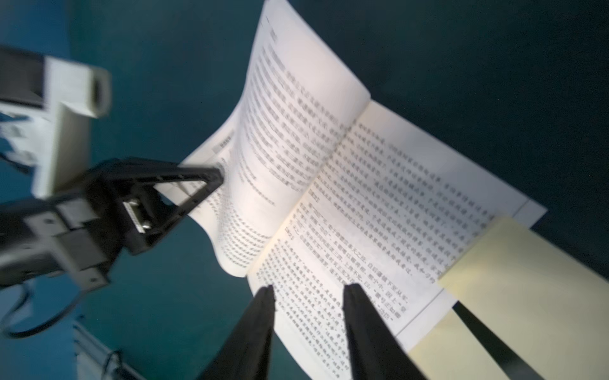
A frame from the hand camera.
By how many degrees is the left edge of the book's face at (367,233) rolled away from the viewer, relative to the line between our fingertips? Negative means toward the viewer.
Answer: 26
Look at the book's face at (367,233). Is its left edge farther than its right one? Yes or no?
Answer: yes
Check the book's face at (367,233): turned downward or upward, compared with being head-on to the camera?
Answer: down
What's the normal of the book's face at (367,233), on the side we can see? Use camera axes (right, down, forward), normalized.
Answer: x=-0.44, y=0.08, z=-0.89
